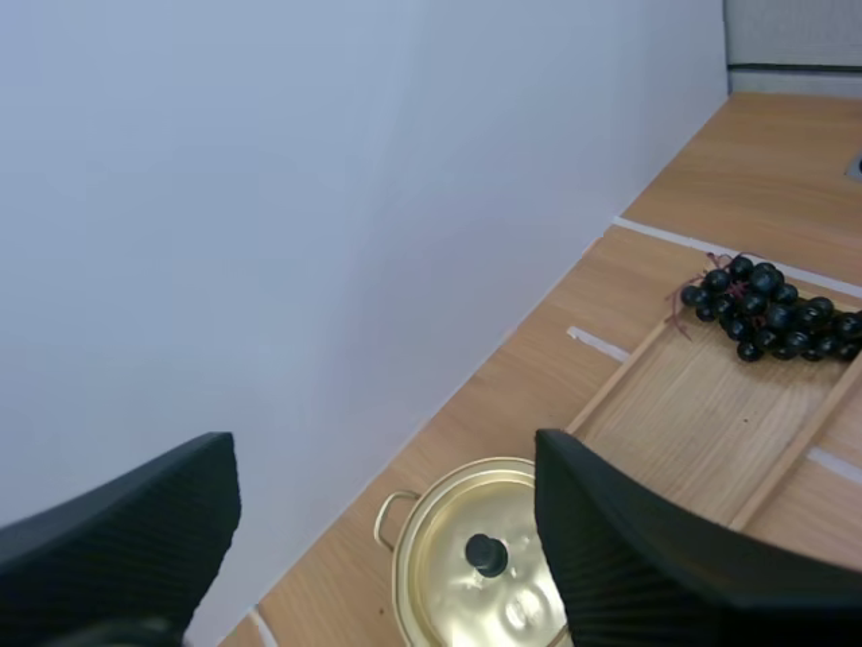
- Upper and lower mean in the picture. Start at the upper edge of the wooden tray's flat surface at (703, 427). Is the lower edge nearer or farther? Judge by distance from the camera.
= nearer
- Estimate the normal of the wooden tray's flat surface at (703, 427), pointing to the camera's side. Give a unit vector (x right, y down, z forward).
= x=-0.43, y=-0.60, z=-0.68
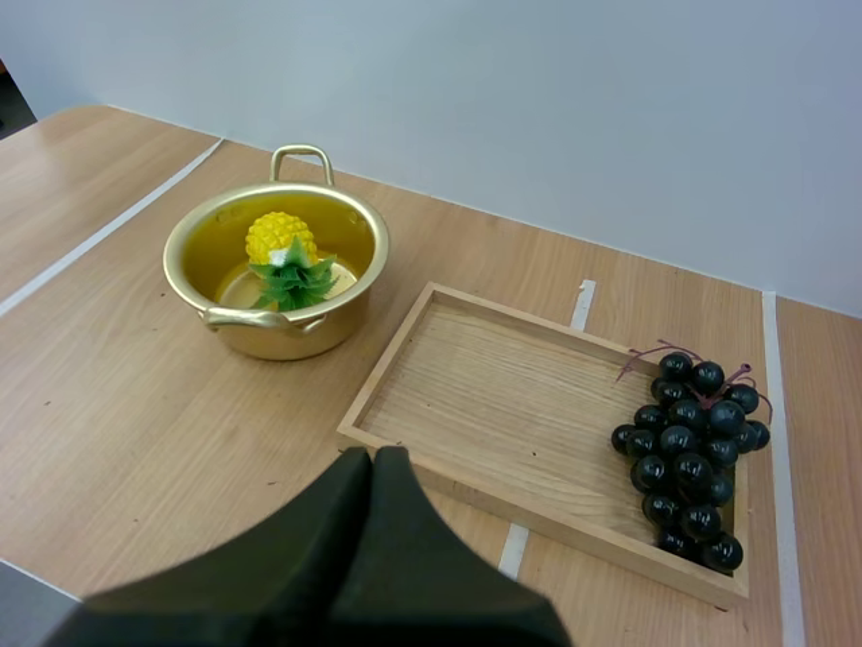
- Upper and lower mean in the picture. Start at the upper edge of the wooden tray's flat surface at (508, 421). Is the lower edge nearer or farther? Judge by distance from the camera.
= nearer
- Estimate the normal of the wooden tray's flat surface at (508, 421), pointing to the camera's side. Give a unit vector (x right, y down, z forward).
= x=0.05, y=-0.67, z=-0.74
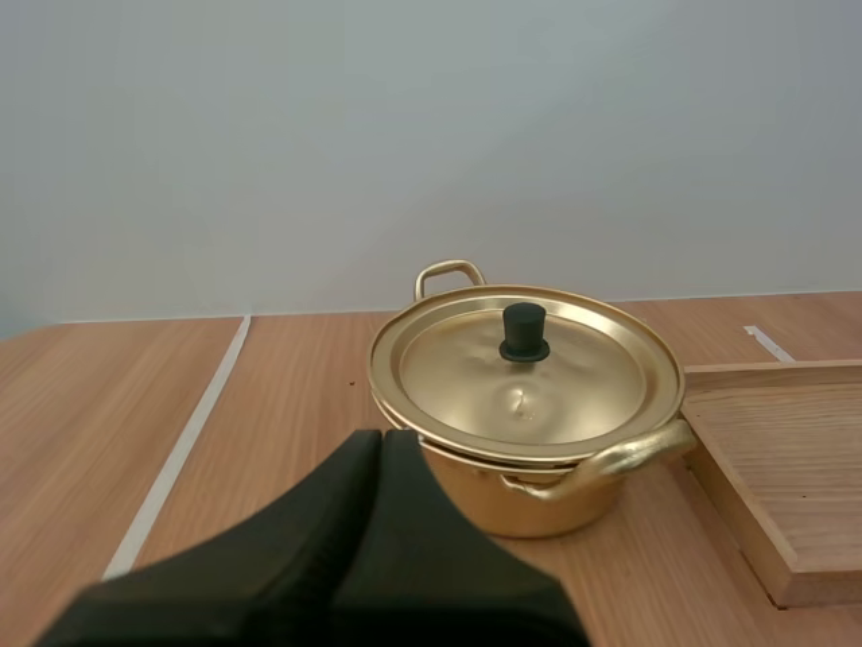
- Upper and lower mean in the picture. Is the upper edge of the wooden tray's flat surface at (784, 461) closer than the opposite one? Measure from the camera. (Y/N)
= N
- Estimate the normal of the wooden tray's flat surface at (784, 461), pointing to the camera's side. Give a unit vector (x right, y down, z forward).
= x=-0.03, y=-0.87, z=-0.49
